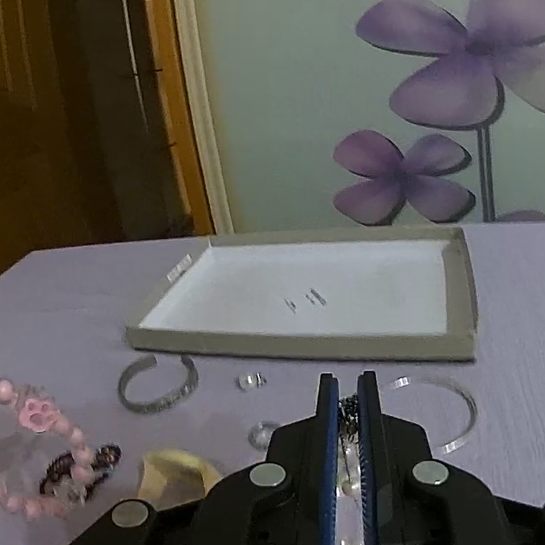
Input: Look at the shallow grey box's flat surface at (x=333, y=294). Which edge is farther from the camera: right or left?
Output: the left edge
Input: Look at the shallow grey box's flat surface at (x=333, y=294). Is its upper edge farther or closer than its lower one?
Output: farther
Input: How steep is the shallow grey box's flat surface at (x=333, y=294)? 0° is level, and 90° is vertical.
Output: 1°
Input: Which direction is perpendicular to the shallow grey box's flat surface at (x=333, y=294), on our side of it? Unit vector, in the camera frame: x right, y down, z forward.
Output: (-0.18, -0.86, -0.47)
